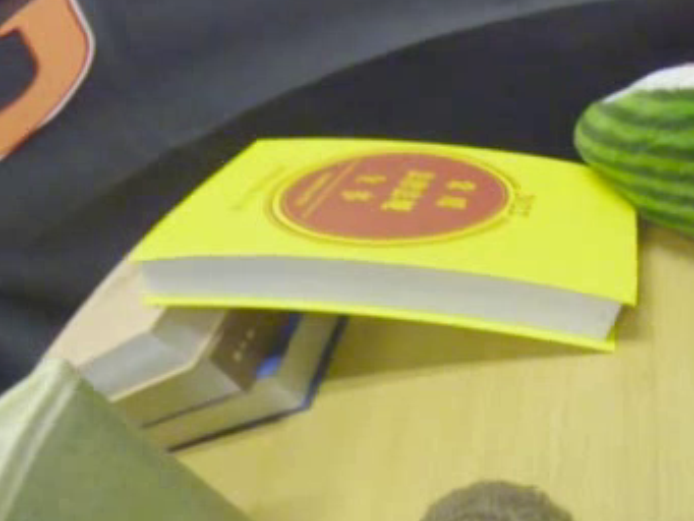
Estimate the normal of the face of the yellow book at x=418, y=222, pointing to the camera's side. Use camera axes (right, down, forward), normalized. [-0.02, -0.81, -0.59]
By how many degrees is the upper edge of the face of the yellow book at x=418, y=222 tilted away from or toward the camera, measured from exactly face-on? 58° away from the camera
